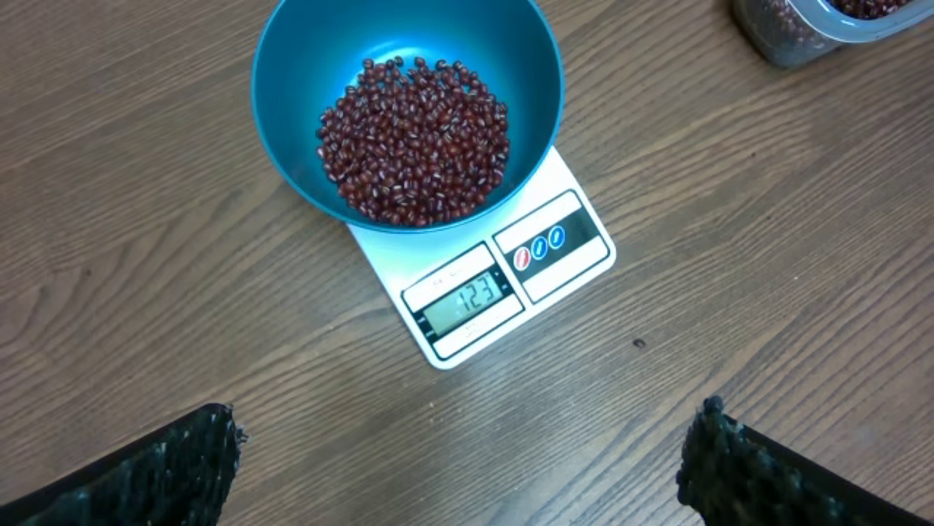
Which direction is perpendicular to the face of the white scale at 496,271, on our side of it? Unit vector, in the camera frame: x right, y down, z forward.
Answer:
(0.11, -0.05, -0.99)
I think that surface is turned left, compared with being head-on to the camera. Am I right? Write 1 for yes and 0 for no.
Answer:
0
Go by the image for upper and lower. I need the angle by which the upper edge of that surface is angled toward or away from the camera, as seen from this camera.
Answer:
Away by 2 deg
